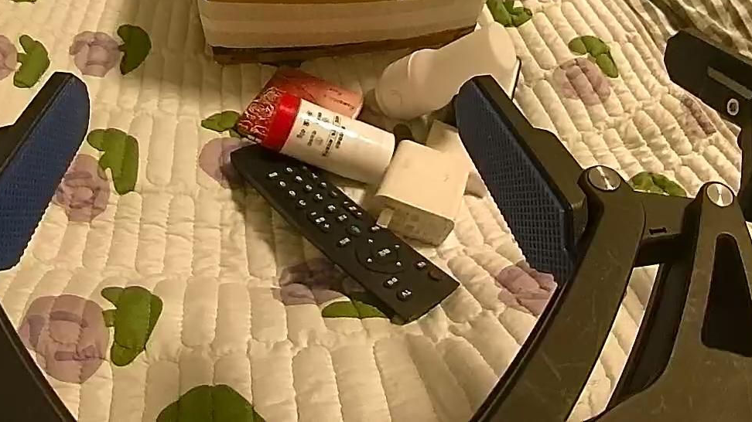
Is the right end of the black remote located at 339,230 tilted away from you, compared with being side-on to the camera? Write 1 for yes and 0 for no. 0
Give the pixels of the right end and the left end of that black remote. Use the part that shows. 439,309 and 243,142
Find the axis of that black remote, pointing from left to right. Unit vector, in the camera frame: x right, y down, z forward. x=0.71, y=0.58, z=-0.39
